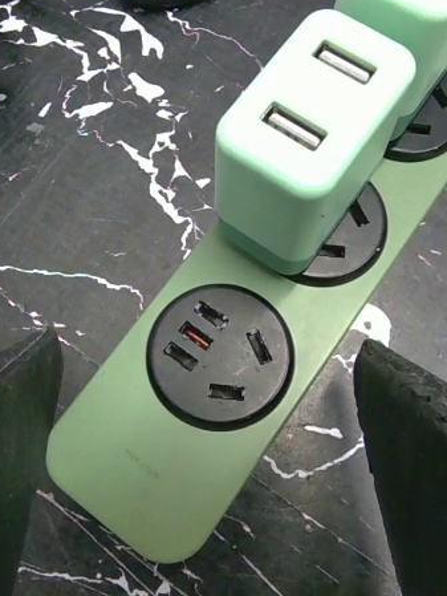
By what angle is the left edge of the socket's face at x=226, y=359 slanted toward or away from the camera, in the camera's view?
toward by 1°

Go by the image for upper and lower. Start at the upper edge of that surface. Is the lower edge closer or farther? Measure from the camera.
closer

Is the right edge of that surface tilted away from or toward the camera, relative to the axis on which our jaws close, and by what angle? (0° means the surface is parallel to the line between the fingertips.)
toward by 1°

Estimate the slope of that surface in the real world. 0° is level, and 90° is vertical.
0°

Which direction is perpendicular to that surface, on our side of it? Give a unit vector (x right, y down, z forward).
[0.01, -0.27, -0.96]

